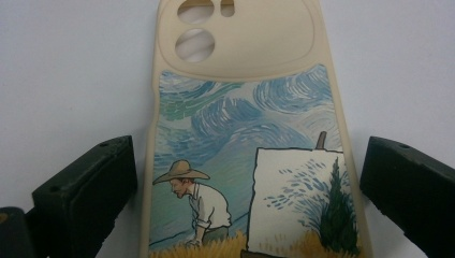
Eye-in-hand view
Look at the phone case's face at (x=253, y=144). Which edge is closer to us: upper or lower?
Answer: Lower.
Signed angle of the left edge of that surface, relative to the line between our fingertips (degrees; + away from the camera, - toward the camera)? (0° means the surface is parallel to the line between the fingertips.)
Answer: 1
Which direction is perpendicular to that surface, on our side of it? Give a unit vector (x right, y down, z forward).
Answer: x=-0.02, y=-0.34, z=-0.94
